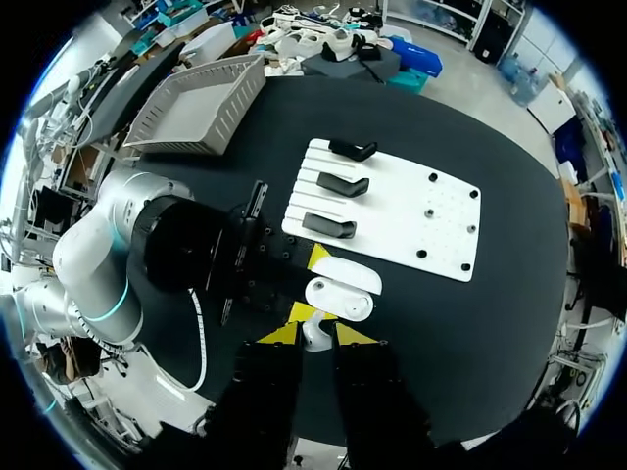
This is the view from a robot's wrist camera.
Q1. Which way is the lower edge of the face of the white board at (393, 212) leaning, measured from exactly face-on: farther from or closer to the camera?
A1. closer to the camera

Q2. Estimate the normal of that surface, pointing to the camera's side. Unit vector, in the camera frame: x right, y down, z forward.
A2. [-0.14, -0.15, -0.98]

